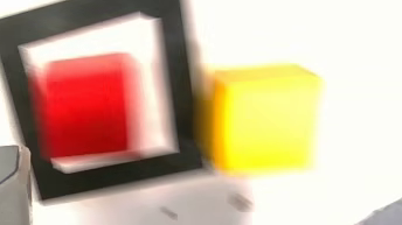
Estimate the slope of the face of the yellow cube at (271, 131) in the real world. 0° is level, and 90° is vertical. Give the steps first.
Normal (right, down, forward): (0.21, 0.27, -0.94)
Up: (0.21, 0.31, -0.93)
Result: 2 degrees
